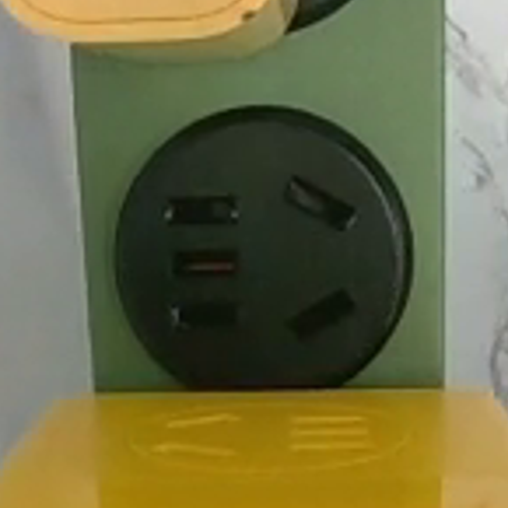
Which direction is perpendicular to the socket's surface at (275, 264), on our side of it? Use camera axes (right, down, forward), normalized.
[-0.04, 0.10, -0.99]

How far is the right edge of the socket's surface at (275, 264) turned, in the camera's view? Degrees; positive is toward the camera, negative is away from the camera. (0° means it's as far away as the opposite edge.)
1

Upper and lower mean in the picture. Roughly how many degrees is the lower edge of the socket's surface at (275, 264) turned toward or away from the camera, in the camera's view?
6° away

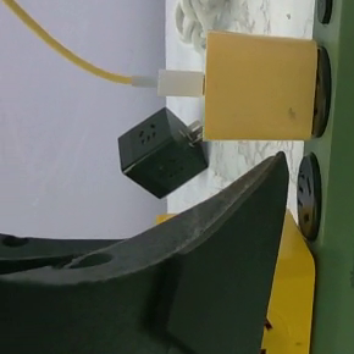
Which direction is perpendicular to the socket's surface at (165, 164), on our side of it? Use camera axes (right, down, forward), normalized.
[0.22, 0.60, -0.77]

